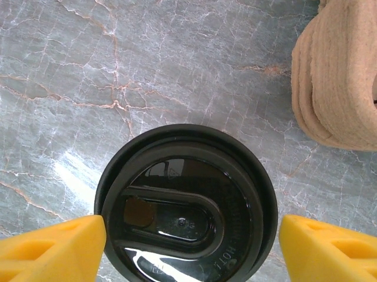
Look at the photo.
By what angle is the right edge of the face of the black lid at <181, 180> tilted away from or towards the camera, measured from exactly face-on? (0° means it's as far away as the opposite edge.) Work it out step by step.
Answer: Normal (right, down, forward): (-0.09, 0.08, -0.99)
Result: 7 deg towards
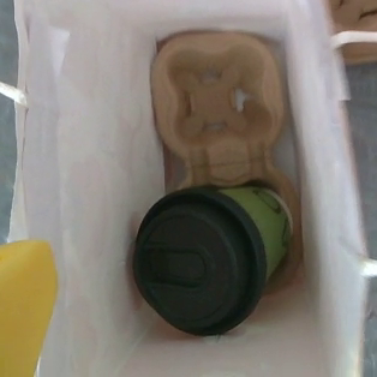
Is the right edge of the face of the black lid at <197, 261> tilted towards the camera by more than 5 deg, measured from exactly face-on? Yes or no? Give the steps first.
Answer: Normal (right, down, forward): (-0.45, 0.13, -0.88)
Result: yes
